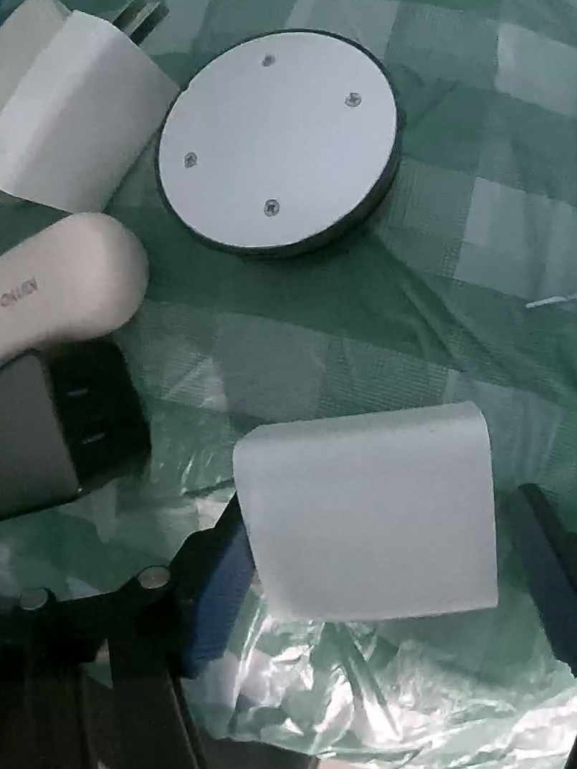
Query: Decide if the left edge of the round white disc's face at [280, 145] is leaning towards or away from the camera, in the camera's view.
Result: away from the camera
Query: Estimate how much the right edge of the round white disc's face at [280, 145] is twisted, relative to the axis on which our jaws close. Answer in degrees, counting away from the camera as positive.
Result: -2
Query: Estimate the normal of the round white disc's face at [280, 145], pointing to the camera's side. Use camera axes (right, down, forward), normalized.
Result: x=-0.25, y=0.13, z=-0.96
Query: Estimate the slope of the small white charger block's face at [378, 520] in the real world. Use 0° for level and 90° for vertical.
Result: 2 degrees
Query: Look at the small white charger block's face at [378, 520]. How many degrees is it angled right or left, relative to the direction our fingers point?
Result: left by 4 degrees
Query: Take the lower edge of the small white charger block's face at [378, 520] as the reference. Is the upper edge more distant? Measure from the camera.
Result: nope
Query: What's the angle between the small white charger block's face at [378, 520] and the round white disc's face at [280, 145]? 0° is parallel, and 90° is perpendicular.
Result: 3 degrees
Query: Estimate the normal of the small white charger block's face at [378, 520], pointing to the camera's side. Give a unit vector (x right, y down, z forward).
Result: x=-0.28, y=0.10, z=-0.95
